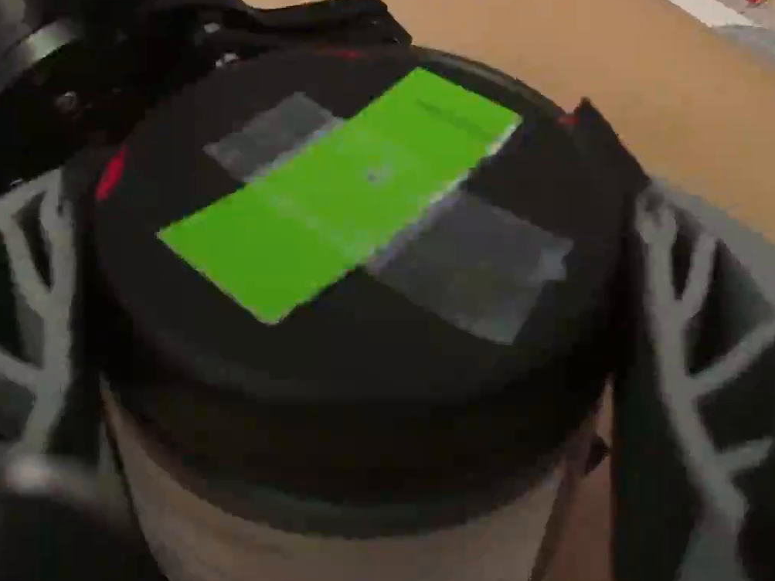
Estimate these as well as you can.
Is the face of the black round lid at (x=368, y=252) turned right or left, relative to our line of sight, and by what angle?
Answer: 2 degrees right
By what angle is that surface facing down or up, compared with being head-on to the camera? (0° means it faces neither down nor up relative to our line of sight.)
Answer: 40 degrees up
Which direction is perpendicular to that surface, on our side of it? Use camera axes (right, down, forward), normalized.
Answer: (0.04, -0.60, -0.80)
